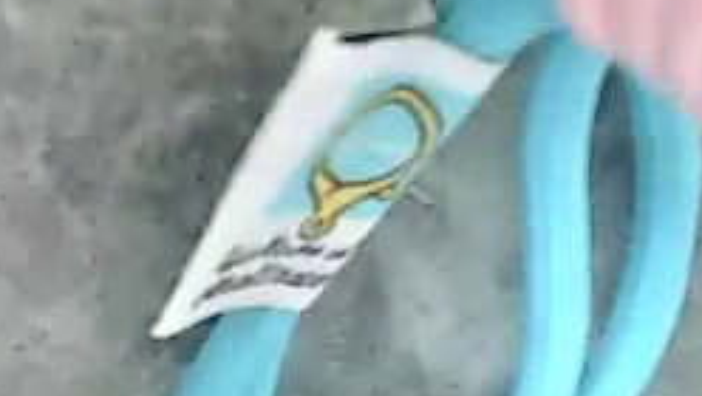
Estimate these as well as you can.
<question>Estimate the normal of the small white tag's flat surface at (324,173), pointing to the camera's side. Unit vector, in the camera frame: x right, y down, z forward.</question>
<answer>(0.40, 0.64, -0.66)</answer>
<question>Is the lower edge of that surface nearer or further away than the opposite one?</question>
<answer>further away</answer>
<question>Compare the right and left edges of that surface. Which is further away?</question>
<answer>the right edge</answer>
